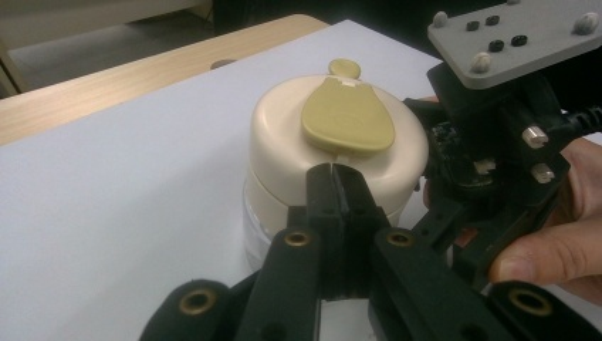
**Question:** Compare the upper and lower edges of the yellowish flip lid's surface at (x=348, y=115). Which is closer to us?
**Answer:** The lower edge.

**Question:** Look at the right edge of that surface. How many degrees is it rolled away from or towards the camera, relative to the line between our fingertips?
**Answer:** 6 deg away from the camera.

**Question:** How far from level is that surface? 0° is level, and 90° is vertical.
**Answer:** 2 deg.

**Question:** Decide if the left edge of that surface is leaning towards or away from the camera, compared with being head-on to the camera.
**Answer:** Towards the camera.

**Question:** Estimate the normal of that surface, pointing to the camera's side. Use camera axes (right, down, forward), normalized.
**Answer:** (0.10, -0.67, -0.74)

